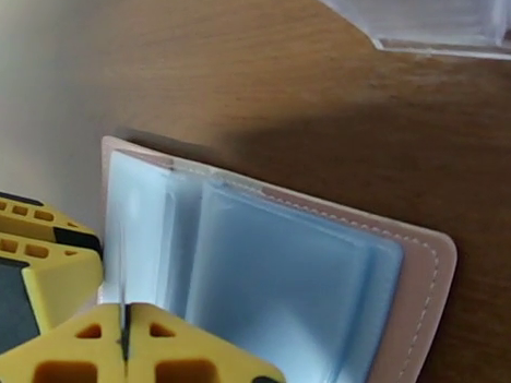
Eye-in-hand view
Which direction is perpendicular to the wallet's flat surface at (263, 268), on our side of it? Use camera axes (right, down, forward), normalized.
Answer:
[-0.72, 0.08, -0.69]
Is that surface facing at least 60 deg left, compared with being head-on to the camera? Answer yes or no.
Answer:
no
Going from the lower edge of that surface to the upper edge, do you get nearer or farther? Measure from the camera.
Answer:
nearer
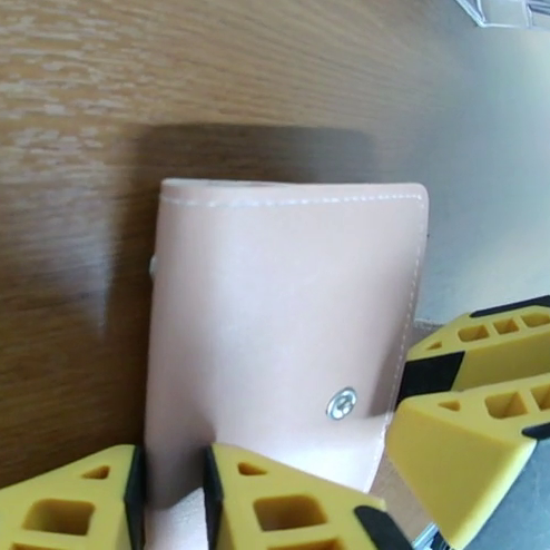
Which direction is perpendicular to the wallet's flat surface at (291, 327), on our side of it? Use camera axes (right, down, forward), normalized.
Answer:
[0.61, 0.25, -0.75]
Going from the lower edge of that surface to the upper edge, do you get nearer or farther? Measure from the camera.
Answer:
nearer
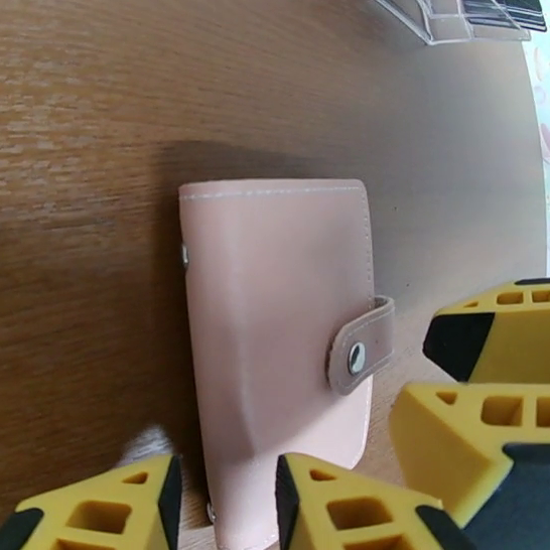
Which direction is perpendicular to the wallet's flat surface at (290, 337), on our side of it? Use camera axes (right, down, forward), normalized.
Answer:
[0.71, 0.10, -0.69]
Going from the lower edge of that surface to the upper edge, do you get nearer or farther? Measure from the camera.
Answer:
nearer
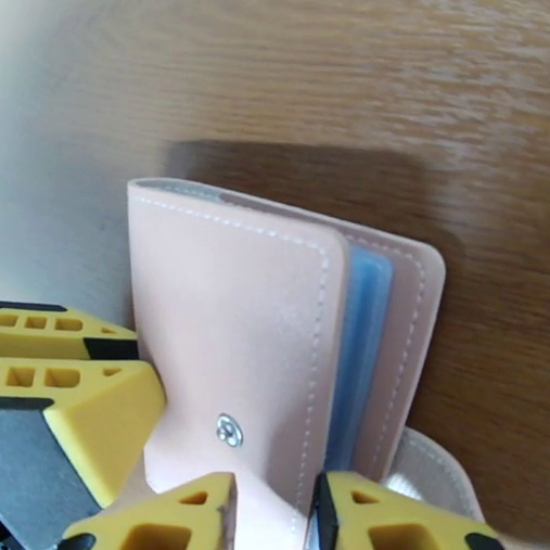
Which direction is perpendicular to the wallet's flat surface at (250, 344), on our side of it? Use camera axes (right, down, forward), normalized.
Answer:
[-0.63, 0.21, -0.75]
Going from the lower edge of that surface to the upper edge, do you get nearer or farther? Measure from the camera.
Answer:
nearer
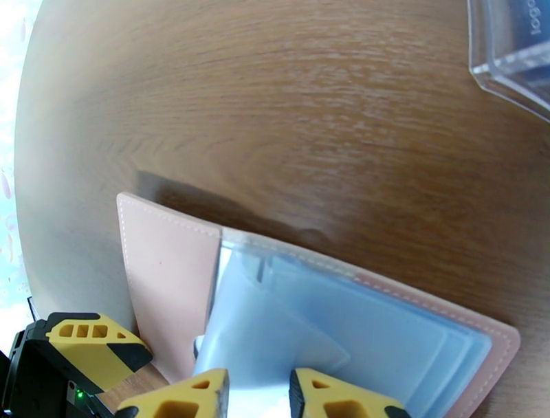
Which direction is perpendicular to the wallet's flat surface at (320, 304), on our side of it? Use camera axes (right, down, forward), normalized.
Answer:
[-0.48, 0.19, -0.86]
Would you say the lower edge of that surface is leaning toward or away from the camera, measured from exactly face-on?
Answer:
away from the camera
